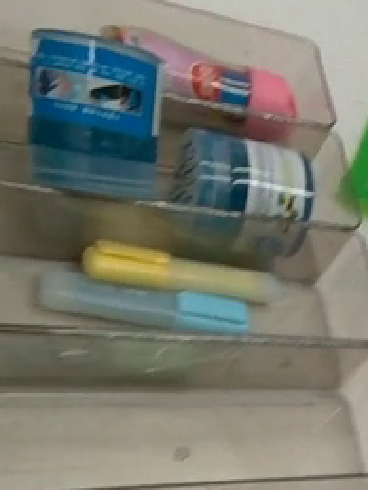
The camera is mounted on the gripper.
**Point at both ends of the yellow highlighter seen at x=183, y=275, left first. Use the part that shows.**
x=82, y=258 and x=279, y=291

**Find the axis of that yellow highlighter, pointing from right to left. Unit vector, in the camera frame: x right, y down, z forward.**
(-0.92, -0.15, -0.37)

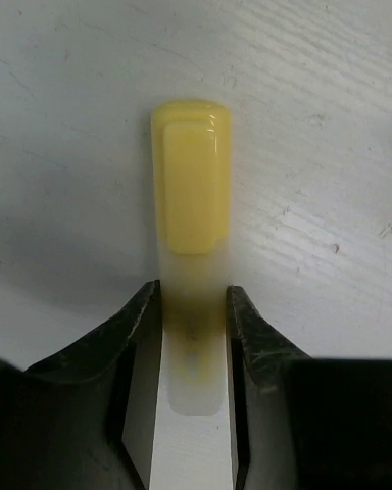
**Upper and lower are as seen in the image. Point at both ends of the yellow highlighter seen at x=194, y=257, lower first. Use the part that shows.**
x=202, y=415 and x=186, y=100

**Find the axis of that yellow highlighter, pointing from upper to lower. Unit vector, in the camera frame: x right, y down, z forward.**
(0.04, 0.90, 0.43)

